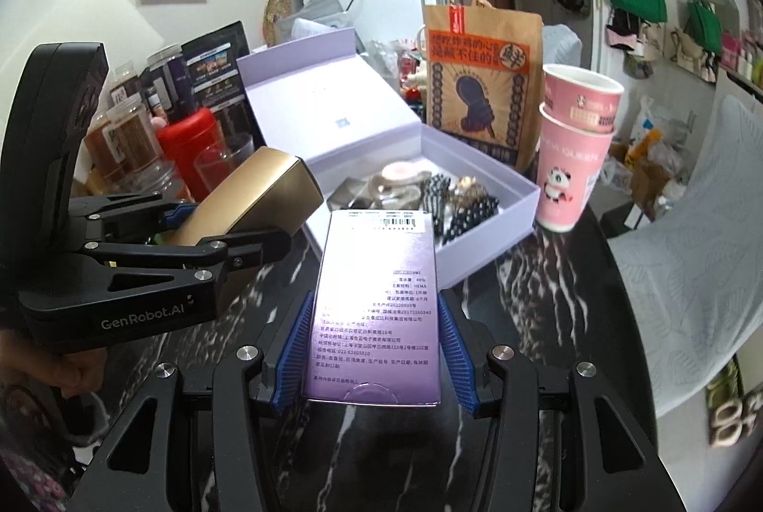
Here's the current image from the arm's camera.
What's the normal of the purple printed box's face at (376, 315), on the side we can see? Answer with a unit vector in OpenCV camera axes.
(-0.03, -0.52, -0.85)
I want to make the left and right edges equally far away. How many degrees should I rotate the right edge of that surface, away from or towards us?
turn it 2° away from us
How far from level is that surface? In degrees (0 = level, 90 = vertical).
12°
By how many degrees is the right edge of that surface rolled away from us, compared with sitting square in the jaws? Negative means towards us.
-3
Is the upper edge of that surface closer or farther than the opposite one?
farther
